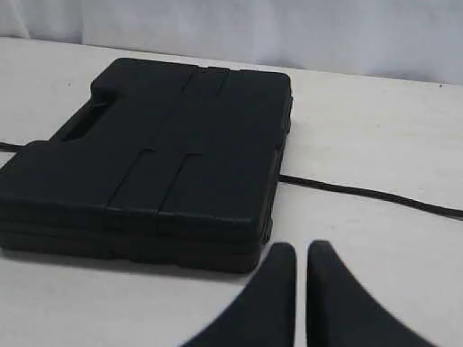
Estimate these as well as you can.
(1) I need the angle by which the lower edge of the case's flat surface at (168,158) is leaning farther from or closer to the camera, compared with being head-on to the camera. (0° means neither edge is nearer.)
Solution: Closer by 57°
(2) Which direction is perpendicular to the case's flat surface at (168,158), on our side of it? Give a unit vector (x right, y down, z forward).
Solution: x=-0.02, y=-0.82, z=-0.58
